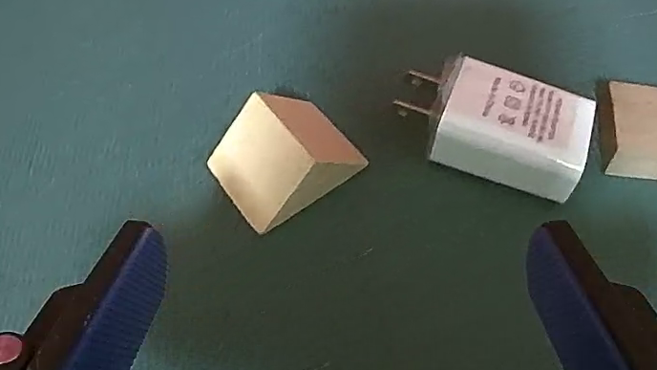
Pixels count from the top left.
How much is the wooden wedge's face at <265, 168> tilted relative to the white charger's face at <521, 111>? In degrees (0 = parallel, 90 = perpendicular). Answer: 42°
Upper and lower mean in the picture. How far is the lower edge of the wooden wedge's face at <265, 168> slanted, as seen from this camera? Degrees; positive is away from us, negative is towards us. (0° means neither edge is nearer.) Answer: -3
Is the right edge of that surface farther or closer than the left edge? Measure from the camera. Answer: closer
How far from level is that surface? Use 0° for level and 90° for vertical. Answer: 44°
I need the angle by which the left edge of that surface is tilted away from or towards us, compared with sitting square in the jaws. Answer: 32° away
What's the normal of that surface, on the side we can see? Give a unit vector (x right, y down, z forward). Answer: x=-0.55, y=-0.01, z=-0.84
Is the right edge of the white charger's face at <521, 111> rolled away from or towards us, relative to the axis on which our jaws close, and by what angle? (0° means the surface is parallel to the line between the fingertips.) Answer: 0°
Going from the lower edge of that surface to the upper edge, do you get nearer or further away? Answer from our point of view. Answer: further away
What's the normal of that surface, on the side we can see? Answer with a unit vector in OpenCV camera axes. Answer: x=-0.01, y=-0.47, z=-0.88
